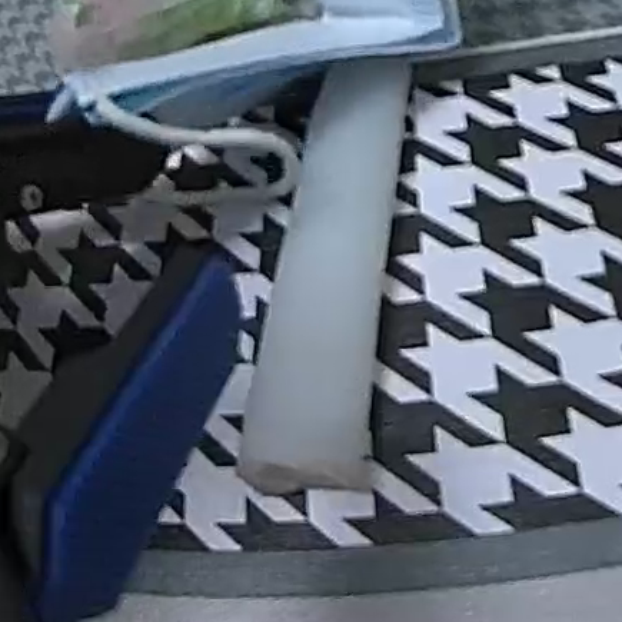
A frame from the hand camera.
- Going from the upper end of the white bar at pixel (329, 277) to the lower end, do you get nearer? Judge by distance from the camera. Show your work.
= Ends: lower (299, 499); upper (369, 55)
Axis, upper to lower (right, down, forward): (-0.15, 0.85, -0.50)
Result: yep
